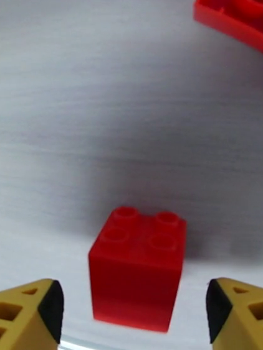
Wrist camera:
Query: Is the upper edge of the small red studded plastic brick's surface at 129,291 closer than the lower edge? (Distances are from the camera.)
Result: Yep.
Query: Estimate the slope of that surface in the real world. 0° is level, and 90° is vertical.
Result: 2 degrees.
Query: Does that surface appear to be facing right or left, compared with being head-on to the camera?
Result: Left.
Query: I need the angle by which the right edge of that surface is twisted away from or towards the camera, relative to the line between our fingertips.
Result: 10 degrees towards.
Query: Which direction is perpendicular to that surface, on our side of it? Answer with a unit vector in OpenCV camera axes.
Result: [-0.21, 0.38, -0.90]
